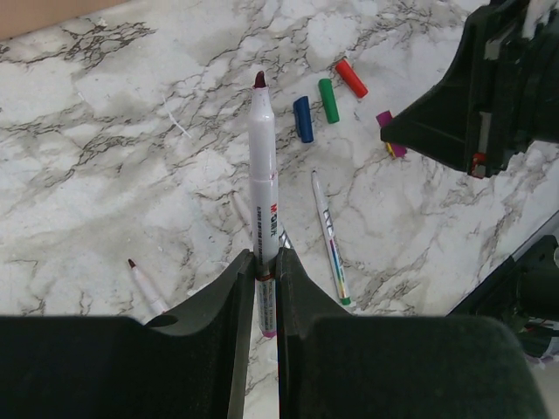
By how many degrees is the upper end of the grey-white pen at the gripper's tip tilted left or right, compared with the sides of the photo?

Left by 2°.

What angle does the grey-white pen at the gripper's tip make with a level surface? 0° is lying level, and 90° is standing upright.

35°.

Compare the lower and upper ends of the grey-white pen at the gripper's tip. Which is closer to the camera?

Upper.

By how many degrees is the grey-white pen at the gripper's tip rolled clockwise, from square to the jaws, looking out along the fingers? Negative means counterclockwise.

0

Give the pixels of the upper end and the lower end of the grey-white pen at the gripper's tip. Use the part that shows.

(x=259, y=71) and (x=268, y=337)

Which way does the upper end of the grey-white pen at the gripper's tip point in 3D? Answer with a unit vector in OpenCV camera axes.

(0.00, -0.82, -0.58)

